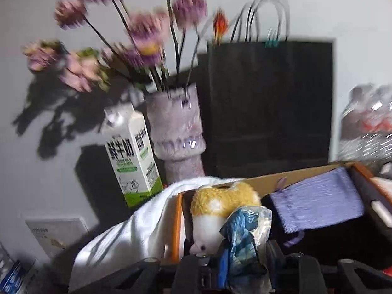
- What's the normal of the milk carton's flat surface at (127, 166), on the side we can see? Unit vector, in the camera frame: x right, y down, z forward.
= x=-0.16, y=0.39, z=-0.91
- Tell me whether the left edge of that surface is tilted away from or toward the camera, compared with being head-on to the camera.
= Away
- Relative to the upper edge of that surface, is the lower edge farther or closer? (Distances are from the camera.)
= Farther
